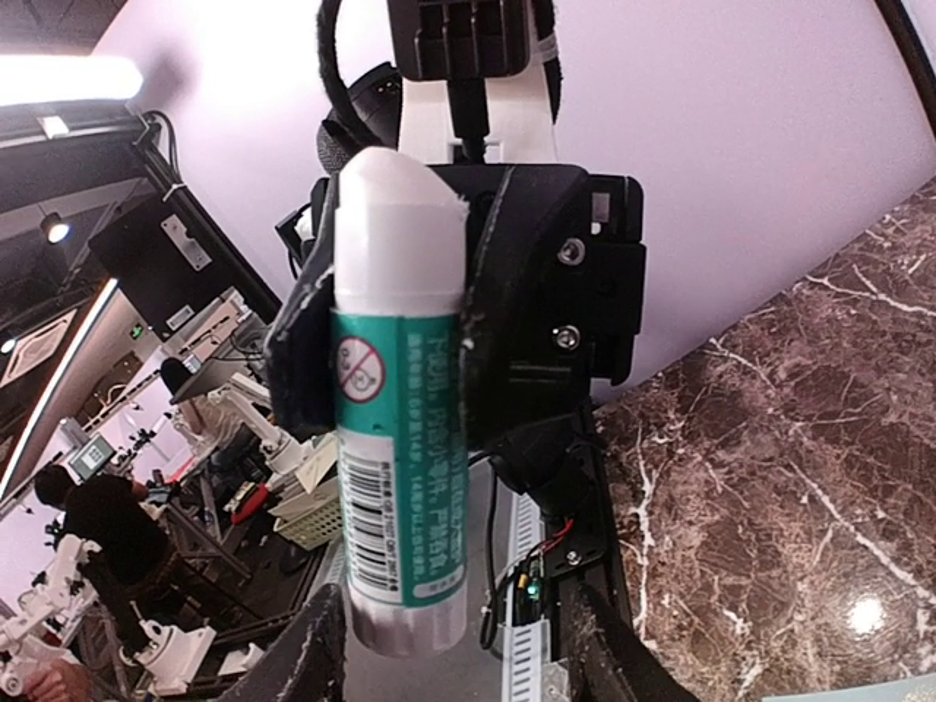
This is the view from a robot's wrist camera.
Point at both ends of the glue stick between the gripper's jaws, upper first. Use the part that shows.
396,147 and 411,656

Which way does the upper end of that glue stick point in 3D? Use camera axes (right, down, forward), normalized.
(0.00, -0.98, -0.17)

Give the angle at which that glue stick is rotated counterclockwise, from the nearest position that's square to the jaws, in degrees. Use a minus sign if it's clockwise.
0

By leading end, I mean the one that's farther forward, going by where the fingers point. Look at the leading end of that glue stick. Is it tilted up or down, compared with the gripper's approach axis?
Up.

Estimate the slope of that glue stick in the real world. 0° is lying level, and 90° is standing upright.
51°.

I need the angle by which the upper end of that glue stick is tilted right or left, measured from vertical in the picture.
2° left.

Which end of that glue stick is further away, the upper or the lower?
The lower end.

